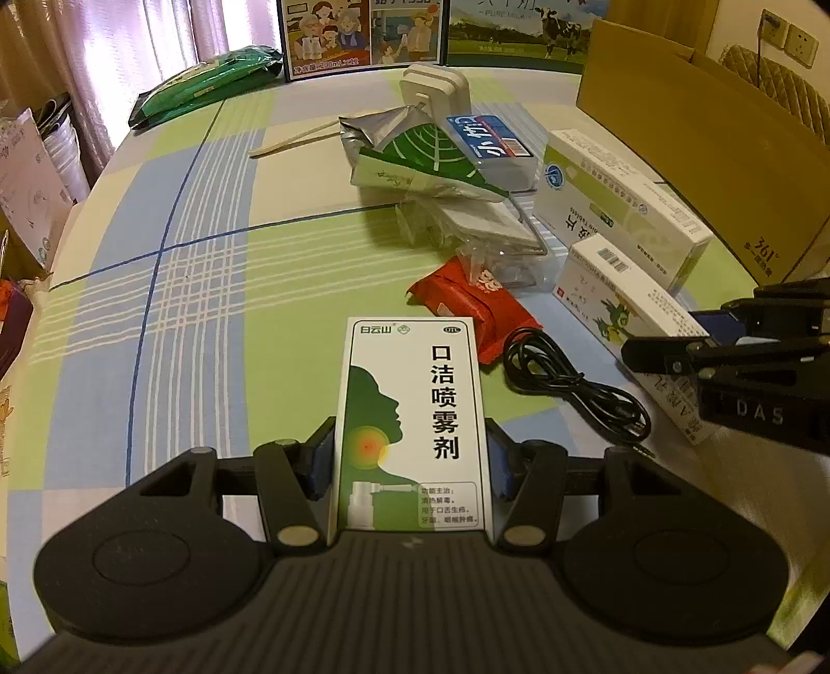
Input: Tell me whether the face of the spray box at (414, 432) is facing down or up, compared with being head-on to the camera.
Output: Up.
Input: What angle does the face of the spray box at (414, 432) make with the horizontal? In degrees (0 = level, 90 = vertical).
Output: 4 degrees.
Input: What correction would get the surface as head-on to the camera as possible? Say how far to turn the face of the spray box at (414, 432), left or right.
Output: 0 degrees.
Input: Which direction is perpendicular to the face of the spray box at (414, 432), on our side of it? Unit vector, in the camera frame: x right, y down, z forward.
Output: [0.00, -0.60, -0.80]
